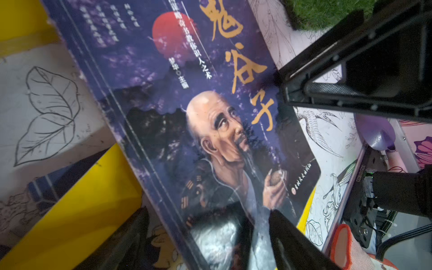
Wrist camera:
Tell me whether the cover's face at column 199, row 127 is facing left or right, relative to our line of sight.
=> Right
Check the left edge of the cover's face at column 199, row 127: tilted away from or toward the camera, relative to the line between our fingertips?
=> Toward the camera
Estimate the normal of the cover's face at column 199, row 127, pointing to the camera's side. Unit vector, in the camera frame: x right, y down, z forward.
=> (0.52, -0.20, -0.83)
